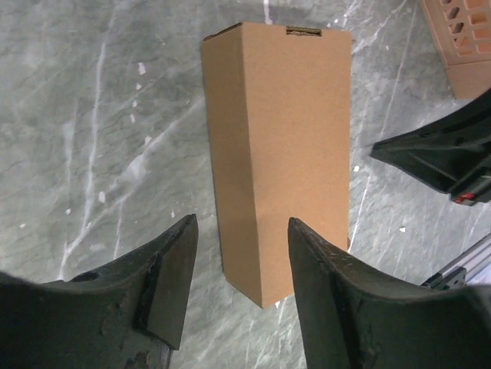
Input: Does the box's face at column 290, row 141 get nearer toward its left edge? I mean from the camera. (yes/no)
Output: Yes.
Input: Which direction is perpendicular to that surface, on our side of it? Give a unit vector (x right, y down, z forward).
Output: x=0.55, y=0.17, z=-0.82
